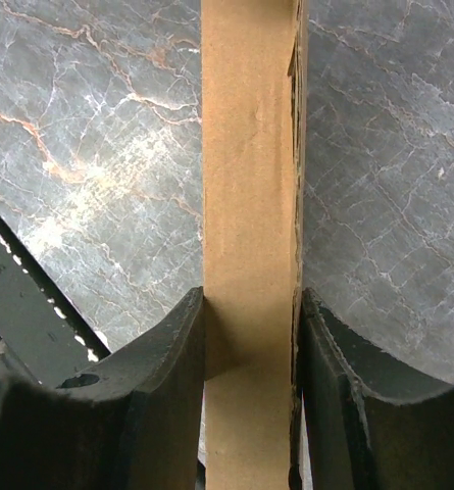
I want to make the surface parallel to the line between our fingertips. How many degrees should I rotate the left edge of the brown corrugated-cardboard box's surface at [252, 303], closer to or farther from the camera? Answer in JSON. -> {"turn": "closer", "degrees": 6}
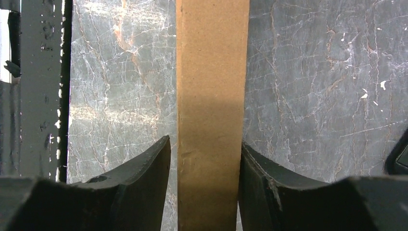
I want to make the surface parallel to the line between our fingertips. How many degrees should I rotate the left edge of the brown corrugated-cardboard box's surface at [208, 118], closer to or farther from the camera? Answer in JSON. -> {"turn": "farther", "degrees": 4}
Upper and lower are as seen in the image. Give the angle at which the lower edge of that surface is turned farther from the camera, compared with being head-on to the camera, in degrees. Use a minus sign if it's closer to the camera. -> 12
